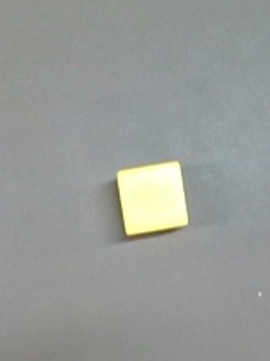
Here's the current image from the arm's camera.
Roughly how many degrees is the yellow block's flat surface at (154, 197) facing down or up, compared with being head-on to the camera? Up by 2°.
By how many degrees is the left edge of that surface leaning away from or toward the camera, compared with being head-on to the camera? Toward the camera by 2°.
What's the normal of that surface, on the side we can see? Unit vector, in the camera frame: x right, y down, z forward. [0.01, -0.07, -1.00]
